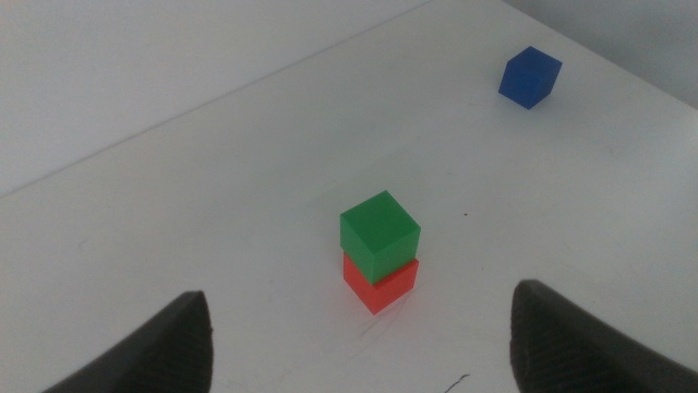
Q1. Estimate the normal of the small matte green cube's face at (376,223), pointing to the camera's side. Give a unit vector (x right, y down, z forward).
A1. [-0.01, -0.60, -0.80]

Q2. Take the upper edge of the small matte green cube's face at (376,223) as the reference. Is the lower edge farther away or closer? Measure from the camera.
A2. closer

